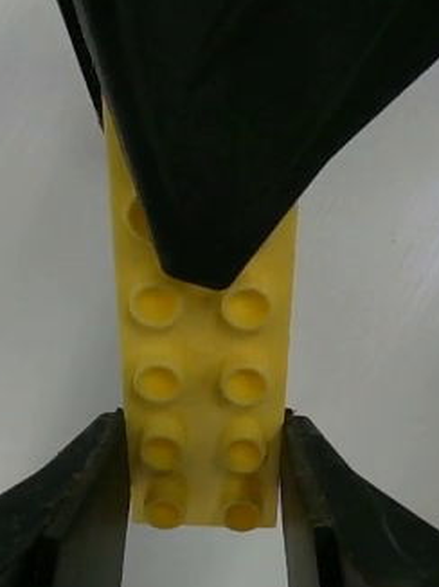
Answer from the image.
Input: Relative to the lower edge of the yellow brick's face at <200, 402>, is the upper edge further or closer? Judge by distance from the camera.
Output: Closer
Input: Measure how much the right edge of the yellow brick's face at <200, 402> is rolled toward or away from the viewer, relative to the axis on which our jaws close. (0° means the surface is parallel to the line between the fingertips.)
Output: 3 deg toward
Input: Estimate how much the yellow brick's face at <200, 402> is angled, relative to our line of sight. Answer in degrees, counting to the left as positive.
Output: 6
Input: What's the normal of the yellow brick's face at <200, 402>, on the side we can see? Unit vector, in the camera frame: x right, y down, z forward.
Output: (-0.07, 0.44, -0.89)
